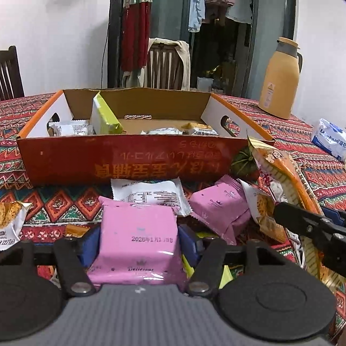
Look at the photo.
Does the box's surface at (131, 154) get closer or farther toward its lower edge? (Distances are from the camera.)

farther

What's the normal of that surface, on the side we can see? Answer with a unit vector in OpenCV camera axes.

(0.23, 0.64, -0.74)

